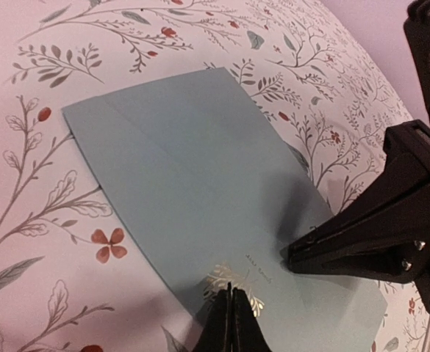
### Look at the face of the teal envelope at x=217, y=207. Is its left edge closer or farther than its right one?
closer

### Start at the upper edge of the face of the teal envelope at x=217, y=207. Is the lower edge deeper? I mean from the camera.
no

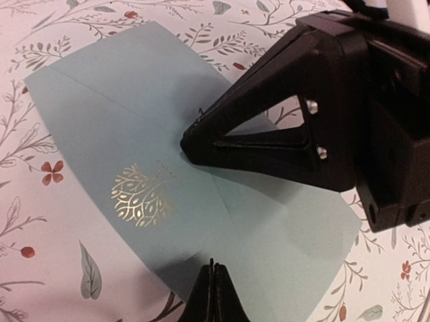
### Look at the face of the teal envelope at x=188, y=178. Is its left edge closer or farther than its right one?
closer

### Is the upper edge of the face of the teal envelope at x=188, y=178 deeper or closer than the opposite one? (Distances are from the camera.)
deeper

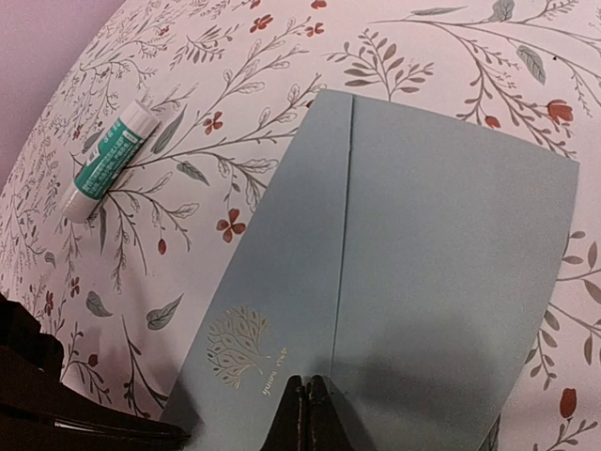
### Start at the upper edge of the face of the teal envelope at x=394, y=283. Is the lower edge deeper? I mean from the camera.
no

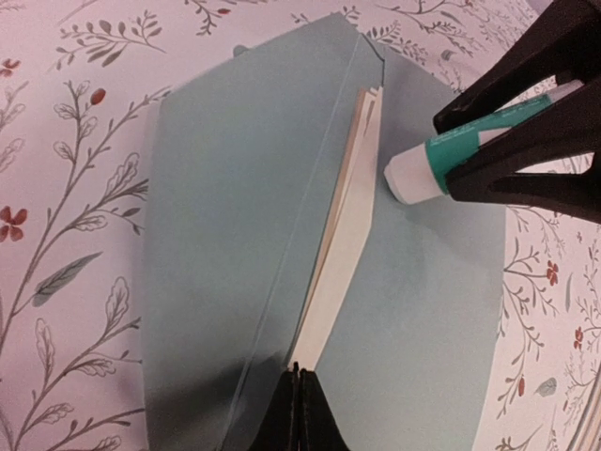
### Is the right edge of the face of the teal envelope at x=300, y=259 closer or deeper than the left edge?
deeper

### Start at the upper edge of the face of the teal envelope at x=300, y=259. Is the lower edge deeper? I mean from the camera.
no

